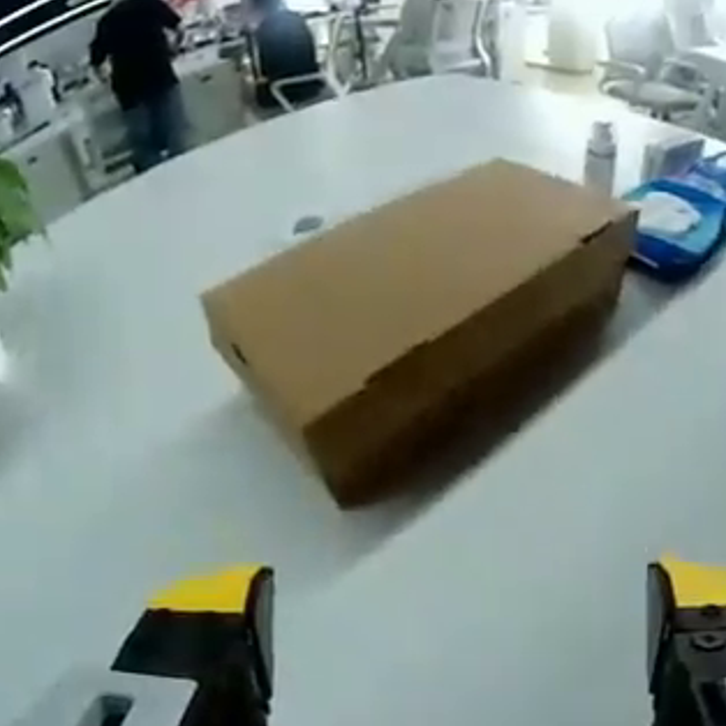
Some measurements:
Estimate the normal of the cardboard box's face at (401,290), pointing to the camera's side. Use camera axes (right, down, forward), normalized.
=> [-0.19, -0.69, -0.70]
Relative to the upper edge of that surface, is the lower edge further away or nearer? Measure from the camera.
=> Nearer.
